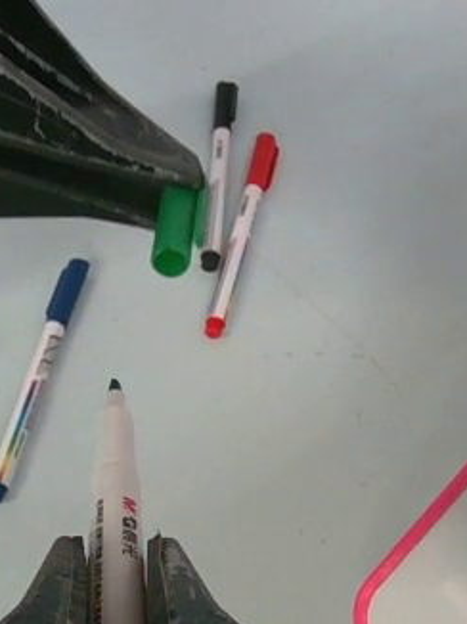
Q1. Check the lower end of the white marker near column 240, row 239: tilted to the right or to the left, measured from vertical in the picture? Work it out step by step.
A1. Ends: lower column 210, row 338; upper column 271, row 133
Result: left

